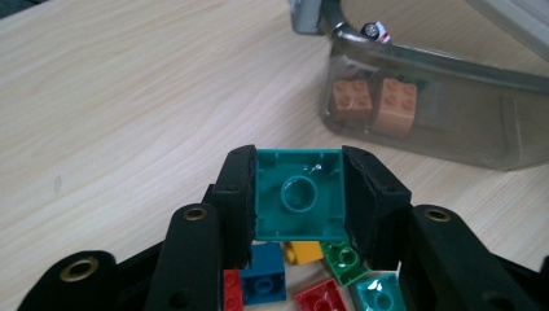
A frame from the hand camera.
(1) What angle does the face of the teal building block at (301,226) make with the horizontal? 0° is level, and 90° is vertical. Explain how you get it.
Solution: Normal (right, down, forward): [-0.06, -0.24, -0.97]
Up: [0.03, -0.37, -0.93]
Result: 9 deg
